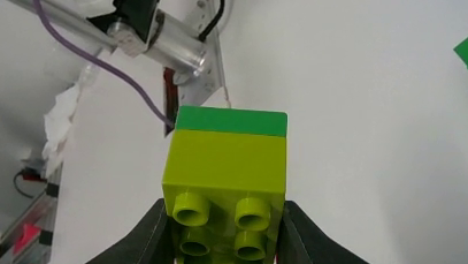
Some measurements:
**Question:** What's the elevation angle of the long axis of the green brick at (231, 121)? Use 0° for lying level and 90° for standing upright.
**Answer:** 47 degrees

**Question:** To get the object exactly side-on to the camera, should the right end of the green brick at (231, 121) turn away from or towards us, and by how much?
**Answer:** turn it 3 degrees away from us

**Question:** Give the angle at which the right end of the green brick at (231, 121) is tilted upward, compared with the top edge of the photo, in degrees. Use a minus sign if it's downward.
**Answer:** -4

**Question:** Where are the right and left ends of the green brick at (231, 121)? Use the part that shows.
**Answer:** (286, 125) and (176, 117)

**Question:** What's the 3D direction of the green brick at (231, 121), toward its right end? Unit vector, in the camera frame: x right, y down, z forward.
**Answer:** [1.00, 0.07, -0.05]

